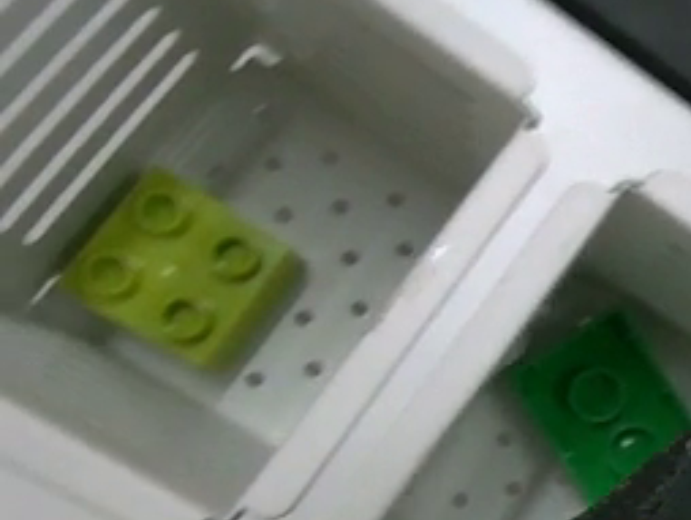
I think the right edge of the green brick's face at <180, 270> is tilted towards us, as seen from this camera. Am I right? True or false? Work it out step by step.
Normal (right, down, forward): (-0.11, -0.19, -0.98)
Result: true
